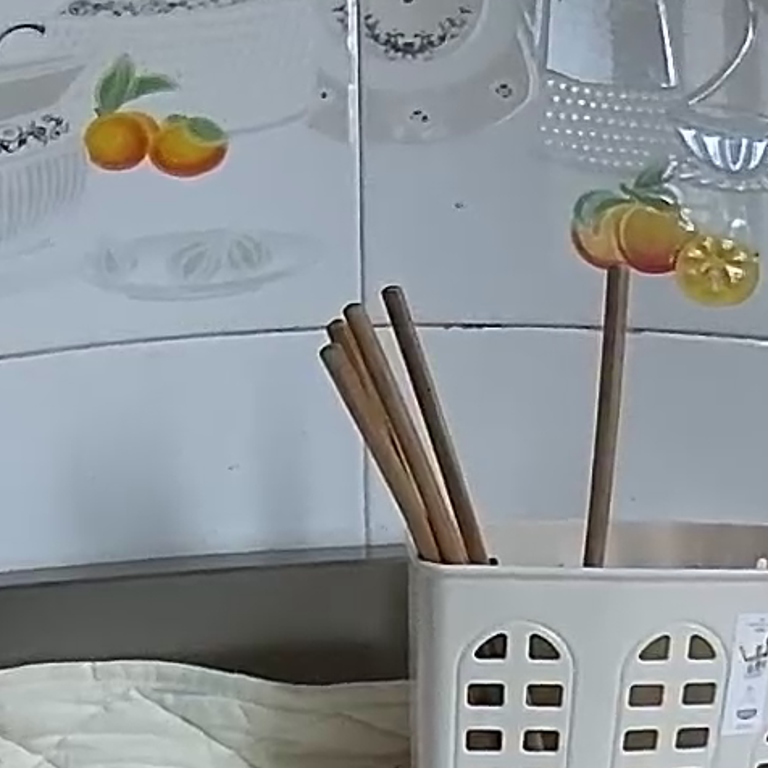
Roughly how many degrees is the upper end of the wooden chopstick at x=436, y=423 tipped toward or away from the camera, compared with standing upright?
0 degrees
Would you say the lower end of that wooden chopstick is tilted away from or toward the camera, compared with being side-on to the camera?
Away
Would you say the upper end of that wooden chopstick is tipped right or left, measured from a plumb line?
Left
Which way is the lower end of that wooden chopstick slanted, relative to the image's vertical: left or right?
Right
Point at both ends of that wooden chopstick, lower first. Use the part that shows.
x=481, y=564 and x=389, y=284
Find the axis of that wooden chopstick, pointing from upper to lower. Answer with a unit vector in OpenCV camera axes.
[0.32, 0.94, 0.09]
